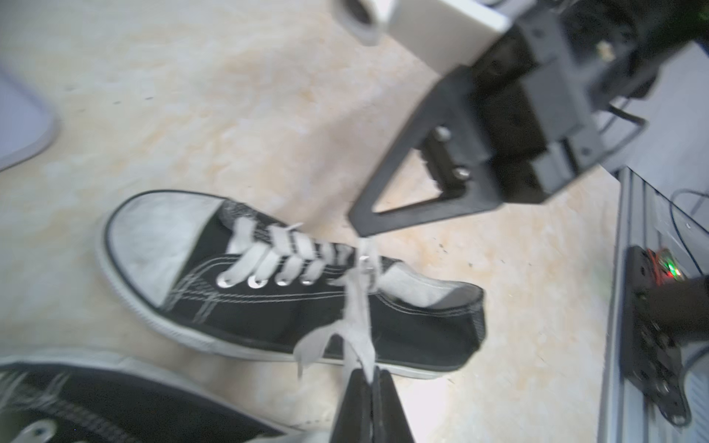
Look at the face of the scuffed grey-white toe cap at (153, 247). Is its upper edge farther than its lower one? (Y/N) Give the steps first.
Normal (right, down, forward): (0.10, -0.41, -0.90)
Result: Y
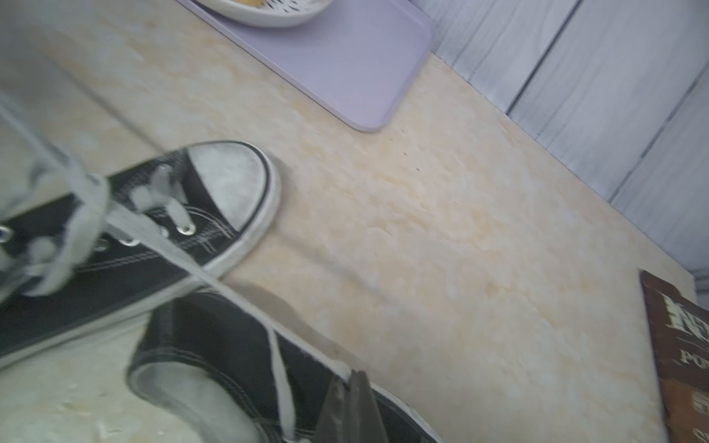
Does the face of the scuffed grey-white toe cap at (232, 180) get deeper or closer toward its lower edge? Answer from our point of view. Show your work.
Normal (right, down, forward): (0.37, -0.24, -0.90)
Result: Closer.
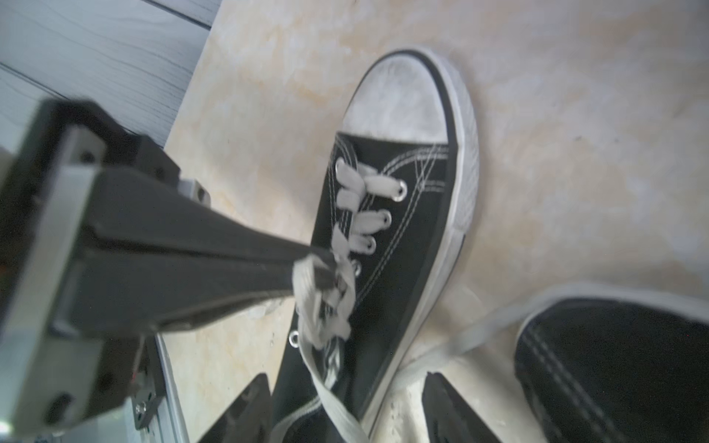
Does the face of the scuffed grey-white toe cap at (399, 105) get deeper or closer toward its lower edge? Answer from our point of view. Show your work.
Normal (right, down, forward): (-0.52, -0.13, -0.84)
Result: Closer.
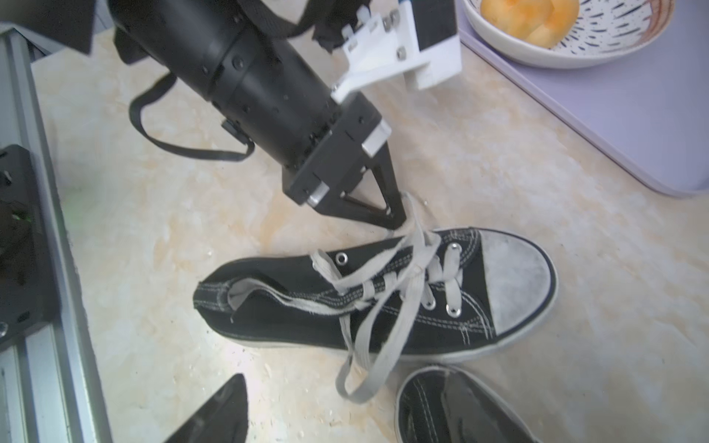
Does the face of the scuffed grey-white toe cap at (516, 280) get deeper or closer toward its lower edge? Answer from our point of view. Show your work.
Normal (right, down, forward): (-0.04, -0.33, -0.94)
Result: Closer.
